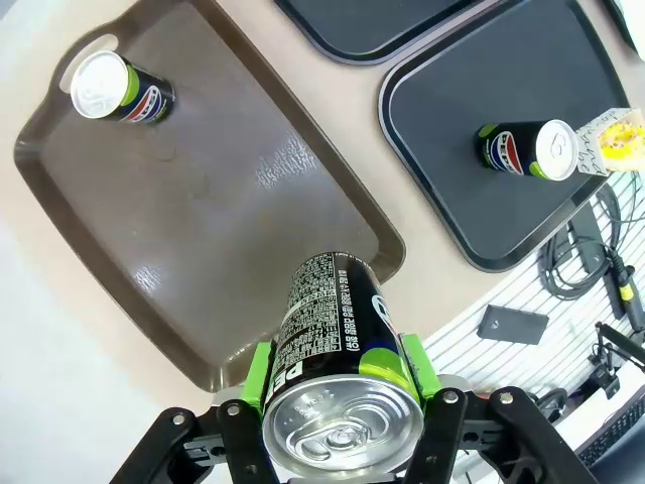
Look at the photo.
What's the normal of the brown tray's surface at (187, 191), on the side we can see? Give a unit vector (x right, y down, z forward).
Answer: [0.07, 0.27, -0.96]
